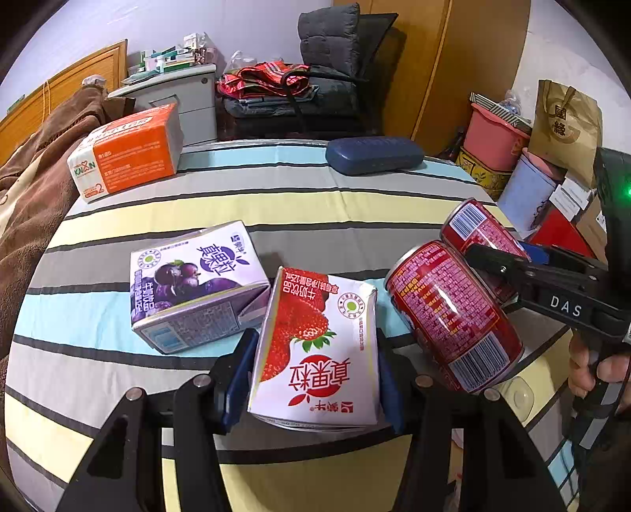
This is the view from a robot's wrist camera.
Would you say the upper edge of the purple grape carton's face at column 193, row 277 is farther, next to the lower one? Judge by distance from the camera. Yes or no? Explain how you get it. Normal (right, down, forward): [0.16, -0.66, -0.73]
Result: yes
